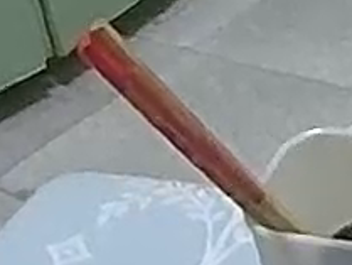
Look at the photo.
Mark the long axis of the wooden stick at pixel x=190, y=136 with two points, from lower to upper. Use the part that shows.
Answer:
x=295, y=240 and x=87, y=30
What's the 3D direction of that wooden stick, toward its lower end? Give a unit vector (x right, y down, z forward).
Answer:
x=0.63, y=0.63, z=0.46
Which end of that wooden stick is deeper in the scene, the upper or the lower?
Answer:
Lower
